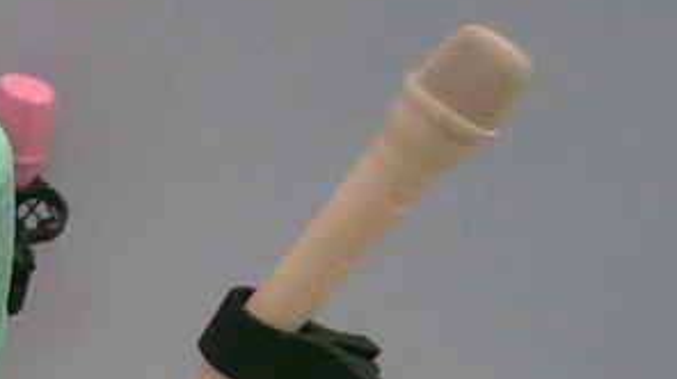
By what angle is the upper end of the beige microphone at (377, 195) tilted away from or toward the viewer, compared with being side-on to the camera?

toward by 17 deg

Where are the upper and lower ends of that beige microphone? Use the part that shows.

(511, 43) and (264, 322)

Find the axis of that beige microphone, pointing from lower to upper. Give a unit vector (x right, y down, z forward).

[0.60, -0.74, -0.30]

